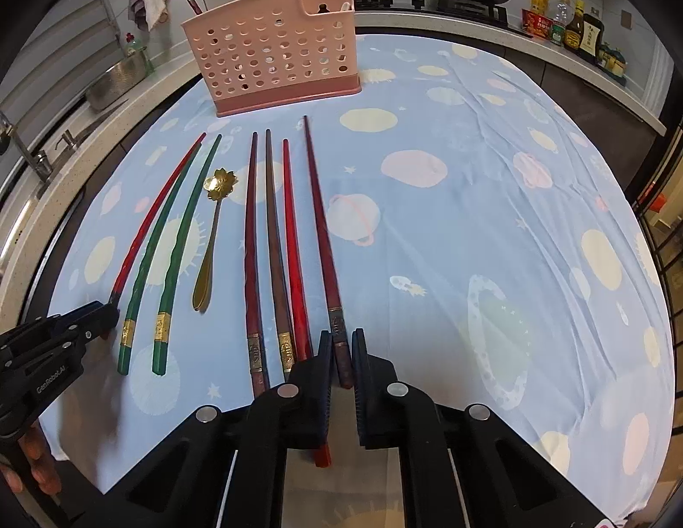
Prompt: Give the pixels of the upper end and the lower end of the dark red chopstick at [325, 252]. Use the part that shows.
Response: [305, 115] and [348, 388]

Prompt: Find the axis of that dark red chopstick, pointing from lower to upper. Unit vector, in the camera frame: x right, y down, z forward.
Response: [-0.16, -0.85, 0.51]

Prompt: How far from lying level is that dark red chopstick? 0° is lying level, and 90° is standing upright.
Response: 0°

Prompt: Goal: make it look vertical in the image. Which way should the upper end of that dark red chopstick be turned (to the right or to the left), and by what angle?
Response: Turn it to the right by 9°

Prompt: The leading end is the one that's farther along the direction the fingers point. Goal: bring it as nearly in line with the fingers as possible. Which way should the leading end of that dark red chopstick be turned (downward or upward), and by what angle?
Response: Turn it downward by 46°

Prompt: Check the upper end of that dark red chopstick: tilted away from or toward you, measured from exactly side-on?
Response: Away from me

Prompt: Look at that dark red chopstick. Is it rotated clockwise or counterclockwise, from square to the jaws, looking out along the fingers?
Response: Counterclockwise

